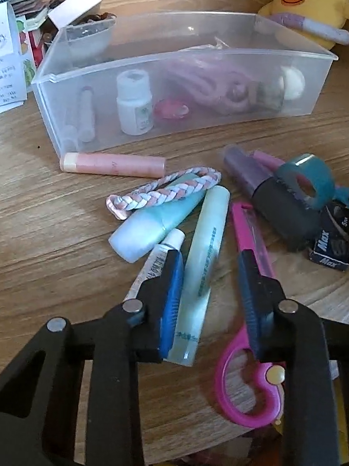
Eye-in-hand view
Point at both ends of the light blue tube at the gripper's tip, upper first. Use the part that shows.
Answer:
(218, 185) and (180, 364)
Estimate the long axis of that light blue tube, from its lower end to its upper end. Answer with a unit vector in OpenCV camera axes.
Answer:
(0.25, -0.84, 0.47)
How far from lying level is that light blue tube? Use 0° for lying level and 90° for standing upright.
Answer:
0°
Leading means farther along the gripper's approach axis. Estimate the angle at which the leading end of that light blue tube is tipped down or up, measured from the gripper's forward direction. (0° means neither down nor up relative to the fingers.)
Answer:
35° up
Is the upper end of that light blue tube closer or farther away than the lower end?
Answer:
Farther away
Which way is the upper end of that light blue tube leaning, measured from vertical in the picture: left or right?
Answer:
Right
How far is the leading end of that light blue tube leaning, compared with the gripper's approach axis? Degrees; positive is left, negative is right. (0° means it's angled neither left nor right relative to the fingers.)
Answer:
-12
